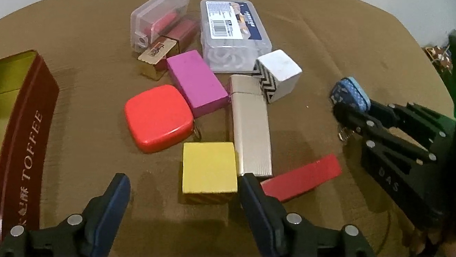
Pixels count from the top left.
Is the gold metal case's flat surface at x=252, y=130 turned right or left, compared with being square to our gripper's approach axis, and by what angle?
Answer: 0°
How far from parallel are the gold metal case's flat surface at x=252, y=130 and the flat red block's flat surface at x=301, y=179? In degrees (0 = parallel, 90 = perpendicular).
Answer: 1°
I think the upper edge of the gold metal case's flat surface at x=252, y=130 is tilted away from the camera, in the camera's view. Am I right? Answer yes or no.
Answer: Yes
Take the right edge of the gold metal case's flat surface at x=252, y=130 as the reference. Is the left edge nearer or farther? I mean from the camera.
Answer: Nearer
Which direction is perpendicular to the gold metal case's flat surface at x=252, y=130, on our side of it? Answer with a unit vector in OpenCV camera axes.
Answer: [0.18, -0.45, -0.88]
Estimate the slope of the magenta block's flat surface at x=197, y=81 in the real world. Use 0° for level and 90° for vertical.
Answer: 3°
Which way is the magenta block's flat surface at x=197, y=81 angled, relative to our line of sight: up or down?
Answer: Up
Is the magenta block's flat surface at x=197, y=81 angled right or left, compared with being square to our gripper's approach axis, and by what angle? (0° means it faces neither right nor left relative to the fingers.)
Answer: 0°
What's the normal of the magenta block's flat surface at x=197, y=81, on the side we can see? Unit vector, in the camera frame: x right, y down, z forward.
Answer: [0.18, -0.45, -0.88]
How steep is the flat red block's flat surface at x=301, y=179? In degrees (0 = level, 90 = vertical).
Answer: 2°
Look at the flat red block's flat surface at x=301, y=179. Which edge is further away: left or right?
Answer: The right edge
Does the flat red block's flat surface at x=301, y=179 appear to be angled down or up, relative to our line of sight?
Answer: Up
